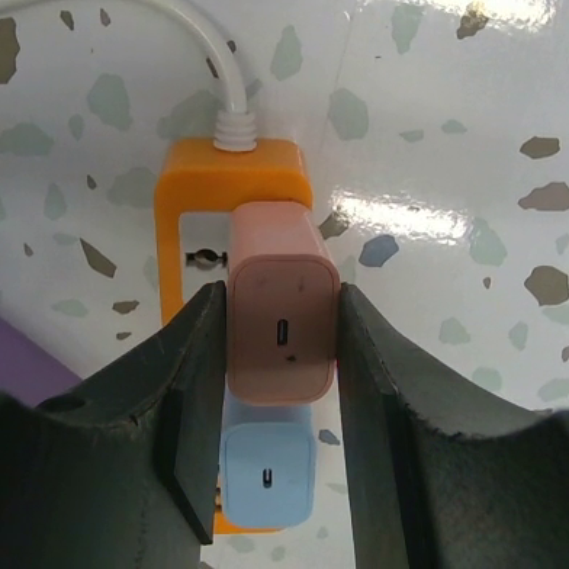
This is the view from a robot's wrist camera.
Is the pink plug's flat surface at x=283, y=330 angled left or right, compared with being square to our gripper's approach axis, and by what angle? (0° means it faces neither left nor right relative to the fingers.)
right by 5°
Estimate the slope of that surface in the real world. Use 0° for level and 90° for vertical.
6°
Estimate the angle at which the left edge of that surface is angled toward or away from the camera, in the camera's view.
toward the camera by 5°
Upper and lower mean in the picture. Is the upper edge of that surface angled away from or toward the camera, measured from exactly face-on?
toward the camera
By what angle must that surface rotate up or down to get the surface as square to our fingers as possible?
turn it down by 31°
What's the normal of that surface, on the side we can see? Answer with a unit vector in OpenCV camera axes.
(0.07, 0.41, -0.91)
